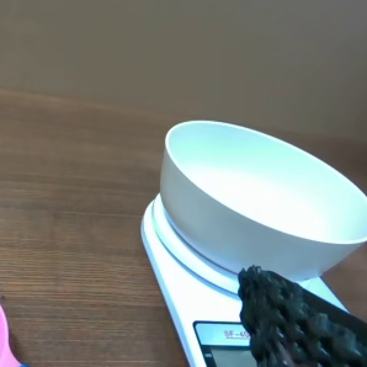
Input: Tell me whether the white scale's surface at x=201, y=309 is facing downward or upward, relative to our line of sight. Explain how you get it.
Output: Normal (right, down, forward): (0.32, -0.77, -0.55)
Result: up
